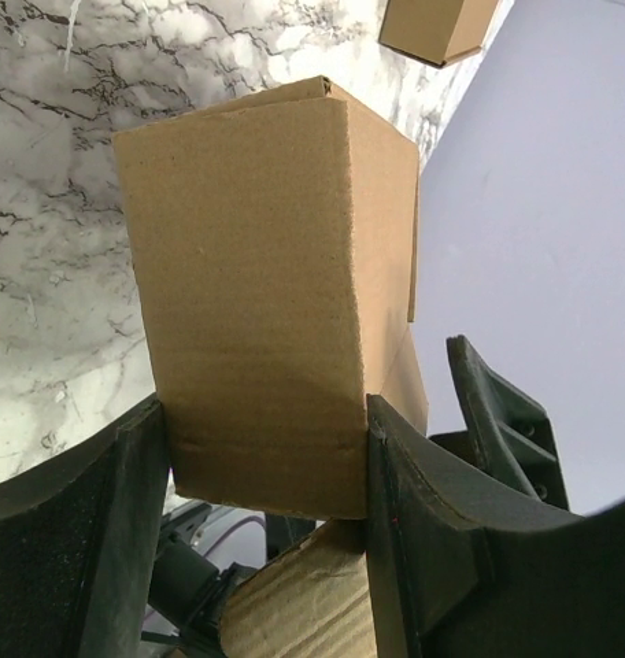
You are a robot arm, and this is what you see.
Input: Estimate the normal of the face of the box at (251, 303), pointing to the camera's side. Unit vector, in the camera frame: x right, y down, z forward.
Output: x=-0.25, y=0.28, z=-0.93
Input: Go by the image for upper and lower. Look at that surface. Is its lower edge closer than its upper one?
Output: no
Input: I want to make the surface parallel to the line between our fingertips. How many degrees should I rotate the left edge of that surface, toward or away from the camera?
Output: turn it 18° toward the camera
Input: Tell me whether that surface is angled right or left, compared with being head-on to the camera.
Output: left
